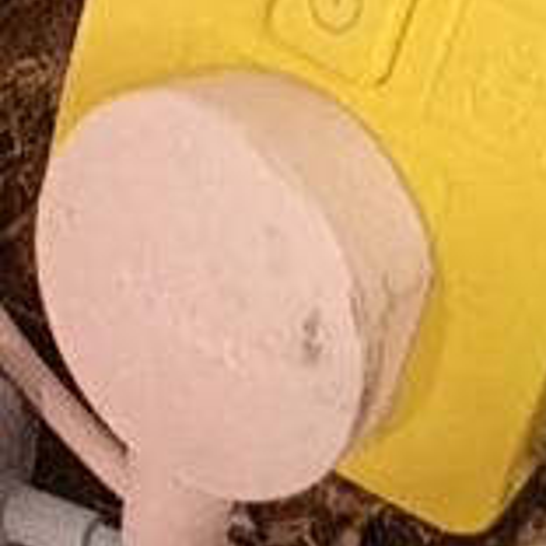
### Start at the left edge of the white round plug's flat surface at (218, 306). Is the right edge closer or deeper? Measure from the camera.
Closer

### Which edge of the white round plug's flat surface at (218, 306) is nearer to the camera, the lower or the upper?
The upper edge

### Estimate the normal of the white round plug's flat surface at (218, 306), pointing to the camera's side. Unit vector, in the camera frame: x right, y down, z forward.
x=-0.54, y=0.30, z=-0.79

